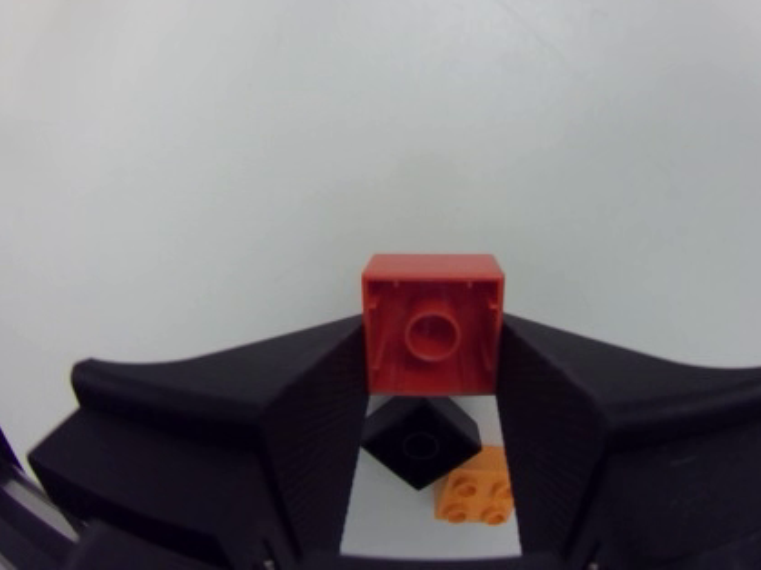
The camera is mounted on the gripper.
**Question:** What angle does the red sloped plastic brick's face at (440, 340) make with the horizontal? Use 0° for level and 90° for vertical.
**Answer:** 2 deg

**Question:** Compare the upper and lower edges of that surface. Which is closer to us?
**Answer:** upper

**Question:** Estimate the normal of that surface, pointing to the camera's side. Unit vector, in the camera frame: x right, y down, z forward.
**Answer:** x=-0.14, y=0.24, z=-0.96

